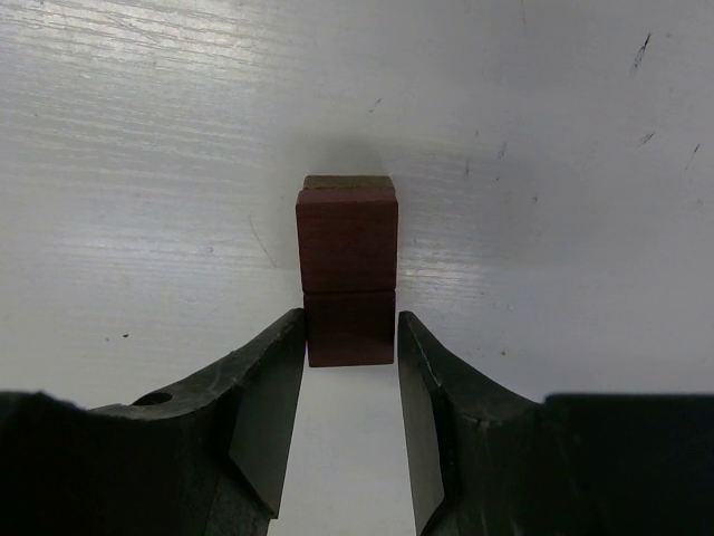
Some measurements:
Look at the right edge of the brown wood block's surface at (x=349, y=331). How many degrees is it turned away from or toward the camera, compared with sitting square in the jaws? Away from the camera by 4°.
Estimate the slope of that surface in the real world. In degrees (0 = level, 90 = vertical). 0°.
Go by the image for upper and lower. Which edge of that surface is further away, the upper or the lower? The lower edge.
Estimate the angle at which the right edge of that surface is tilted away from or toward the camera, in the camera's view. Away from the camera by 2°.
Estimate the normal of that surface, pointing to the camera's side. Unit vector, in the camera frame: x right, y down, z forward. [0.04, 0.45, -0.89]
